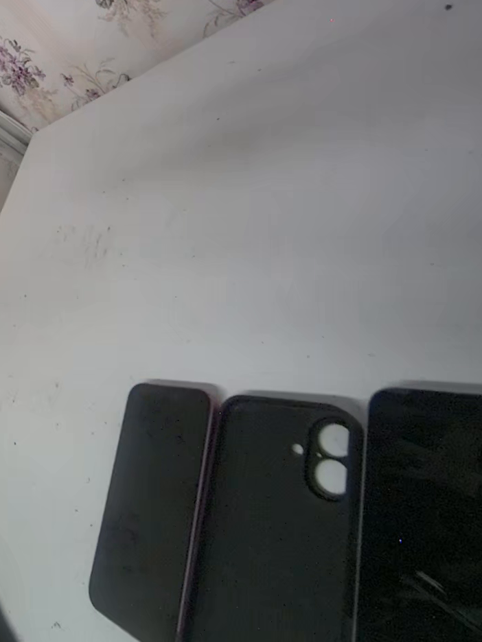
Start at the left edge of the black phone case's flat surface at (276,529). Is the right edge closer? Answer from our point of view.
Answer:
yes
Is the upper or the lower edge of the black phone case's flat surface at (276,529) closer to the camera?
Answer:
the lower edge
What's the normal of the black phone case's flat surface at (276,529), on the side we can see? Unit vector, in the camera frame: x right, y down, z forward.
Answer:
[-0.54, -0.42, -0.73]
